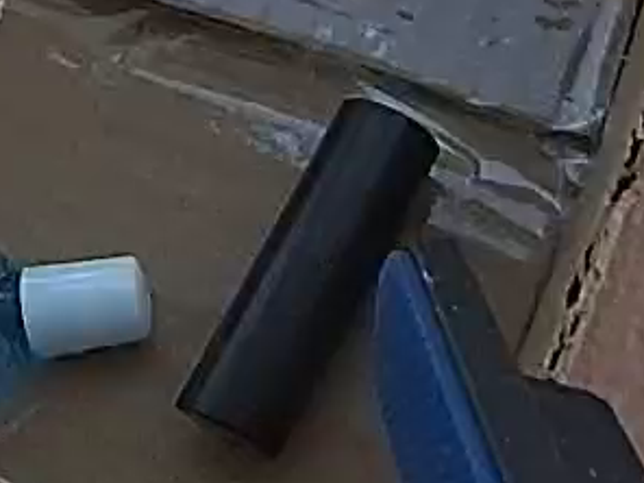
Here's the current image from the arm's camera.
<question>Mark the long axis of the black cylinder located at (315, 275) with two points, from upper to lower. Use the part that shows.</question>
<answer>(405, 113) and (221, 433)</answer>
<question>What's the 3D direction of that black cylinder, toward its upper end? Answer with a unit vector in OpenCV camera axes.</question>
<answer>x=0.48, y=-0.85, z=0.22</answer>
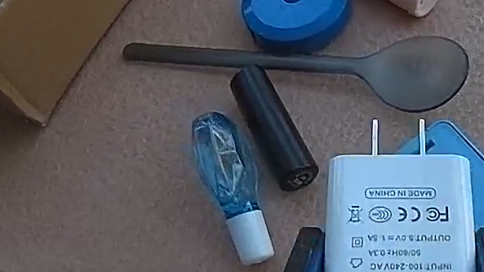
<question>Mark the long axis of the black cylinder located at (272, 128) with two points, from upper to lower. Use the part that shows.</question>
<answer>(243, 67) and (303, 187)</answer>
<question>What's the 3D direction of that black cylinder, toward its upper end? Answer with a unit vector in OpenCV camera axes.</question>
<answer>x=-0.37, y=-0.80, z=0.47</answer>
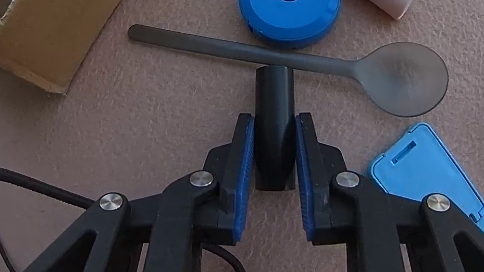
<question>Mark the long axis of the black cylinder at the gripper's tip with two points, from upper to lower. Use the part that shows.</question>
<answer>(272, 65) and (277, 191)</answer>
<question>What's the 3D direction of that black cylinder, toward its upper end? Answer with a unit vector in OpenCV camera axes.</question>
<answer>x=-0.01, y=-1.00, z=0.04</answer>
